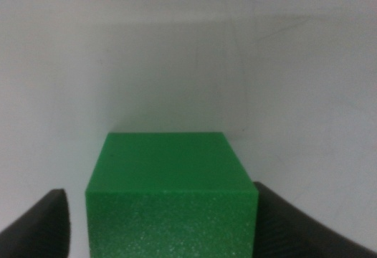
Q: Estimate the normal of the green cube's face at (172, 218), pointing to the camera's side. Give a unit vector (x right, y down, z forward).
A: [0.14, 0.29, -0.95]
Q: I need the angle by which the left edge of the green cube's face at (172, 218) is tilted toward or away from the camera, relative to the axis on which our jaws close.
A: 1° toward the camera
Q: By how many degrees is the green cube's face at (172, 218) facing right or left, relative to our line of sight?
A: 6° right
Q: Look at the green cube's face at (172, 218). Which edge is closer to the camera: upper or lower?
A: The upper edge
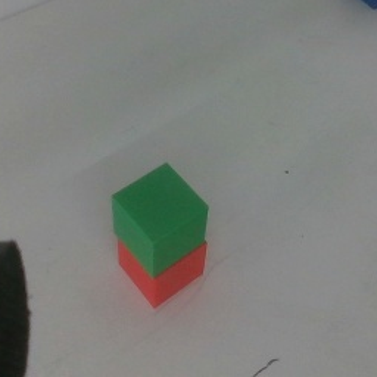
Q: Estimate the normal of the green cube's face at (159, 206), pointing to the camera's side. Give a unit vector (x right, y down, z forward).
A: [0.09, -0.51, -0.86]
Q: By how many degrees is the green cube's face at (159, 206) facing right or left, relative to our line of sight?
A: 4° right
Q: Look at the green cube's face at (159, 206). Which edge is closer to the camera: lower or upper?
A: The lower edge
